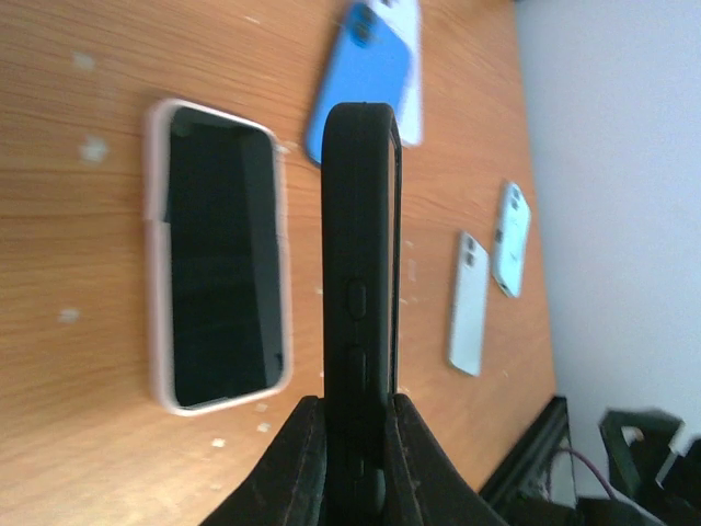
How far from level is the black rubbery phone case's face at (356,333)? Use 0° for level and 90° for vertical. 60 degrees
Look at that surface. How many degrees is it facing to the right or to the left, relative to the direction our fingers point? 8 degrees left
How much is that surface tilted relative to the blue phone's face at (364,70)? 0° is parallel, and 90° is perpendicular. 50 degrees
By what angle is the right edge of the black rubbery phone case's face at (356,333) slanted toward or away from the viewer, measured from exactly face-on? 7 degrees toward
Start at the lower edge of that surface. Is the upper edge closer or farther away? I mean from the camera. closer
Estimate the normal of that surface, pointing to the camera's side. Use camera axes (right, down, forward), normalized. (-0.14, 0.11, -0.99)
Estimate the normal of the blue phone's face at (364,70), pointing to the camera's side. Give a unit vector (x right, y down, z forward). (0.66, -0.06, -0.75)
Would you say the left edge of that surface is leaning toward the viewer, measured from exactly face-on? yes
